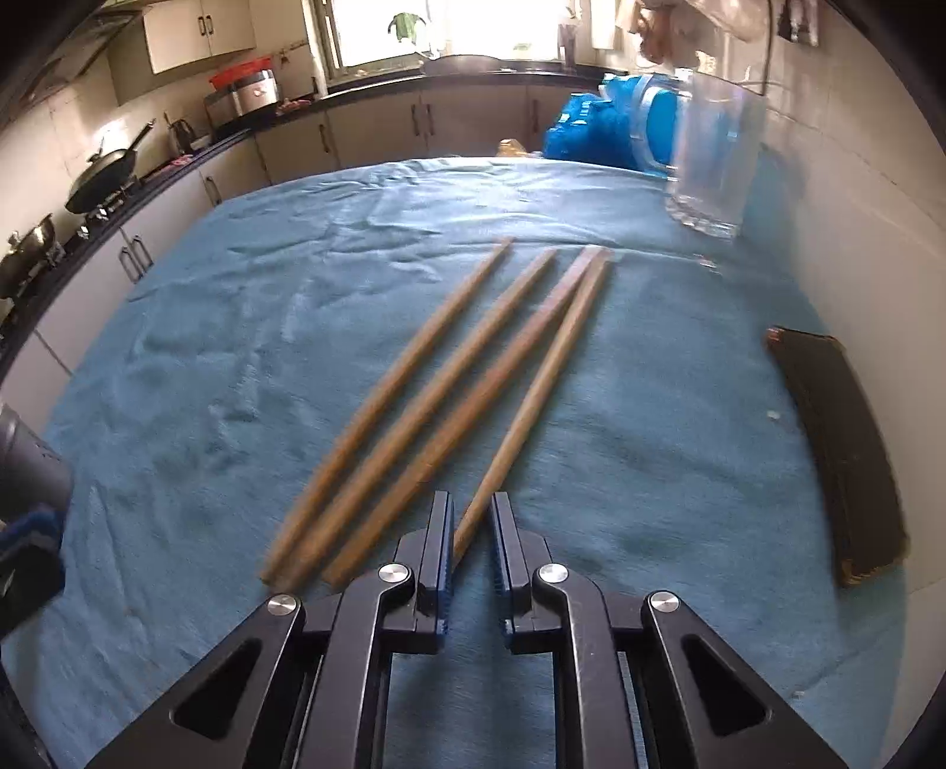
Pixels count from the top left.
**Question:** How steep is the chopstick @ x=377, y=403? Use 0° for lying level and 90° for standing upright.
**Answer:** 0 degrees

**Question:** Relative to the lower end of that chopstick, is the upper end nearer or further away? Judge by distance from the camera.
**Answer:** further away

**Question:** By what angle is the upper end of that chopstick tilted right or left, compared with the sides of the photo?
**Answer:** 36 degrees right

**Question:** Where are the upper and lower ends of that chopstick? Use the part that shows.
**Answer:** x=509, y=237 and x=260, y=578

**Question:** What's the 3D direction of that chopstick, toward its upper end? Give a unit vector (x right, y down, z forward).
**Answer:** (0.45, -0.72, 0.53)

